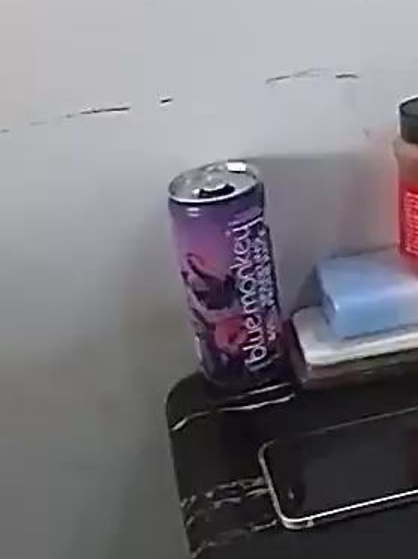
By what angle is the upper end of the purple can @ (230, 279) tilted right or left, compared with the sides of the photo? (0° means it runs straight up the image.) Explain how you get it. Ends: upper (211, 163); lower (250, 395)
Result: 10° left
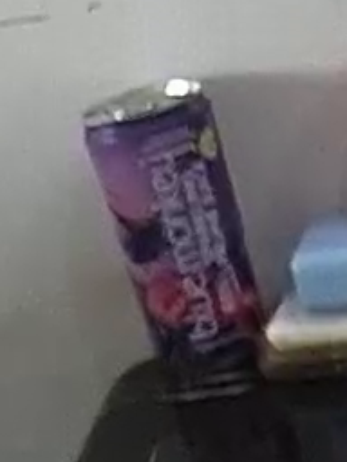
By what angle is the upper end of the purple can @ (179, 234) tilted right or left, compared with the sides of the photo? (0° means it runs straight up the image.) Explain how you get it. Ends: upper (140, 87); lower (219, 383)
Result: 15° left
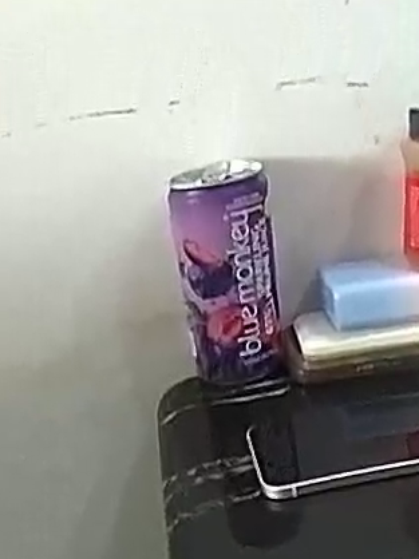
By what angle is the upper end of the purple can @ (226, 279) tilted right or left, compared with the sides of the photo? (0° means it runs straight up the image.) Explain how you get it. Ends: upper (210, 164); lower (245, 395)
Result: 9° left
